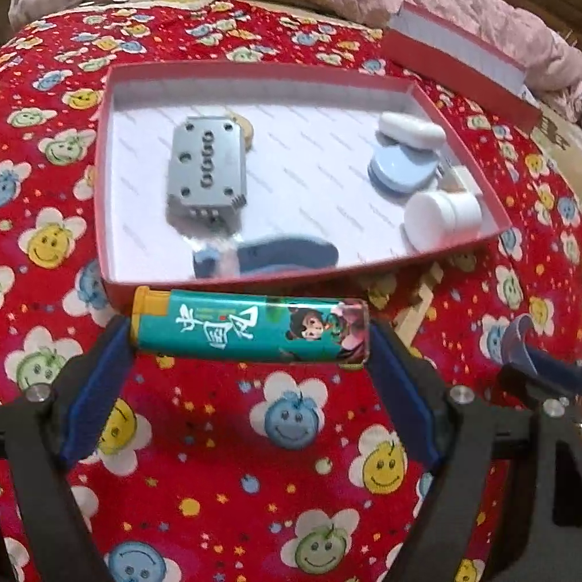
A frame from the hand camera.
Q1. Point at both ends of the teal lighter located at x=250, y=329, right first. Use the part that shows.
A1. x=369, y=334 and x=131, y=317

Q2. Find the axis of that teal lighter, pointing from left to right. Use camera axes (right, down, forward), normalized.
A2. [0.99, 0.06, 0.11]

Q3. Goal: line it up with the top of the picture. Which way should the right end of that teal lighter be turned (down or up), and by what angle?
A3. turn it up by 4 deg

